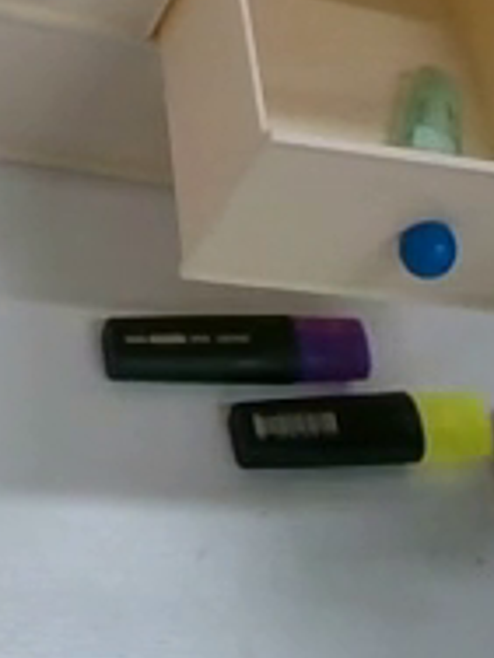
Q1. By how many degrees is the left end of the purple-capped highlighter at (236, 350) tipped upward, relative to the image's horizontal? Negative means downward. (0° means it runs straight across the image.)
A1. 1

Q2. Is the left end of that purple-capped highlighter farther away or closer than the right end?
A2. Closer

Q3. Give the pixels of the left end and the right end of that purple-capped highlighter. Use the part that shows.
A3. (102, 348) and (369, 352)

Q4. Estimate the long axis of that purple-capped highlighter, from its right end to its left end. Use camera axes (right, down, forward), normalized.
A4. (-0.93, -0.03, -0.37)

